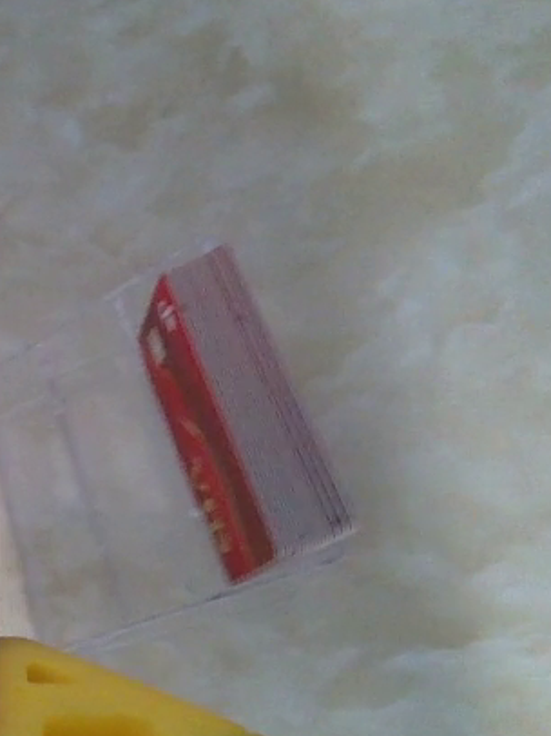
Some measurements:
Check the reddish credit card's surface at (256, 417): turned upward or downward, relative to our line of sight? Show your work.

Normal (right, down, forward): [-0.06, -0.32, -0.94]
Result: up

